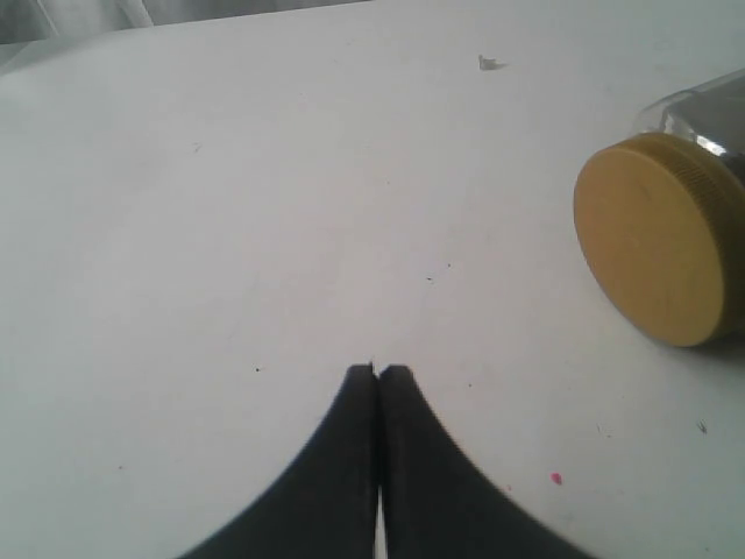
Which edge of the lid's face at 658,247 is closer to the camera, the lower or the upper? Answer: The upper edge.
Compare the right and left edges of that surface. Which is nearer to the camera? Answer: The right edge.
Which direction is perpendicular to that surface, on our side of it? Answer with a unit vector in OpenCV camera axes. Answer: [-0.92, 0.31, -0.22]
